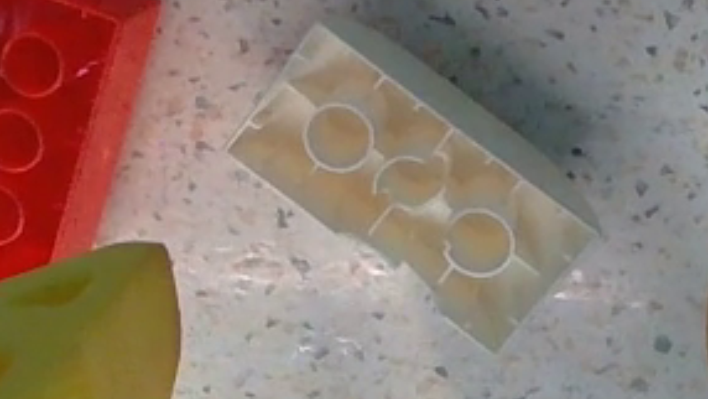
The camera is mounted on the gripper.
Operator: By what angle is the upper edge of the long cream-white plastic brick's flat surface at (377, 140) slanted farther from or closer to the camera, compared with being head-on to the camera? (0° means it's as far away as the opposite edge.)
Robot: closer by 20°
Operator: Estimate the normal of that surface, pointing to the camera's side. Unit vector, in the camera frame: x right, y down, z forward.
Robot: (-0.18, 0.39, -0.91)
